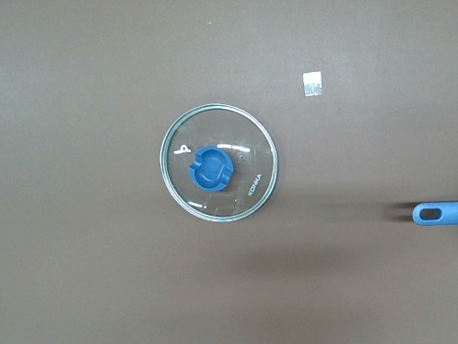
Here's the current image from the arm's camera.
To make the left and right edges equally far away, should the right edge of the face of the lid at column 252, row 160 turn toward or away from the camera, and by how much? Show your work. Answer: Normal (right, down, forward): [-0.22, 0.13, -0.97]
Result: Turn it 9 deg away from the camera.
